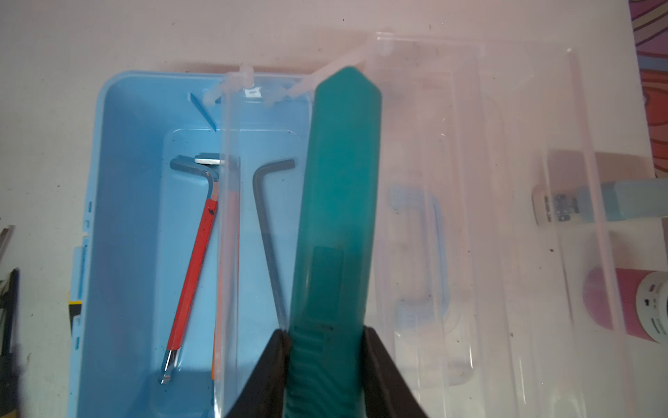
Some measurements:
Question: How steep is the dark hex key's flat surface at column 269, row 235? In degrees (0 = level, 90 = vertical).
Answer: 1°

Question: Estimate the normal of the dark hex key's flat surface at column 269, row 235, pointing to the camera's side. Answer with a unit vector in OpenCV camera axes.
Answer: [0.13, -0.12, -0.98]

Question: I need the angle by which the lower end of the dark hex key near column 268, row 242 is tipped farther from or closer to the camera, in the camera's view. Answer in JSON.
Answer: {"direction": "closer", "degrees": 1}

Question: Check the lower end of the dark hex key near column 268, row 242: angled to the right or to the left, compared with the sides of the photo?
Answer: Right

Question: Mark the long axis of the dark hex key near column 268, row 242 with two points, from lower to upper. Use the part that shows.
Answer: column 284, row 330 and column 253, row 159

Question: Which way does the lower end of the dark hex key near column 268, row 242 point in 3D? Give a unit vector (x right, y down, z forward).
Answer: [0.22, 0.97, -0.09]

